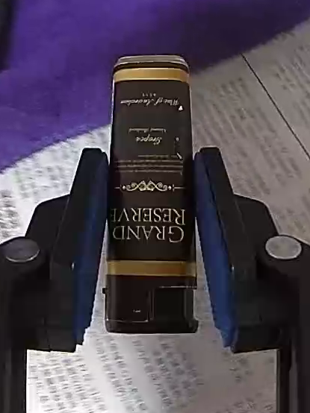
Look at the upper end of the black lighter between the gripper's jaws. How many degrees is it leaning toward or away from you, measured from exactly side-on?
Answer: 16 deg away.
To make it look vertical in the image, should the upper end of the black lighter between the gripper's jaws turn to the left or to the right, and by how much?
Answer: 0 deg.
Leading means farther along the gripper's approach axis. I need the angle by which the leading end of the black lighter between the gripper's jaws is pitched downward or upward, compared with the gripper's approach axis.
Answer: 42 deg up.
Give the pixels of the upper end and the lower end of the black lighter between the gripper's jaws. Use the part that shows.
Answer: column 148, row 54 and column 150, row 334
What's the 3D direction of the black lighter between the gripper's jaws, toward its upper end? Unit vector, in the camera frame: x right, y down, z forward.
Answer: (-0.01, -0.97, 0.22)
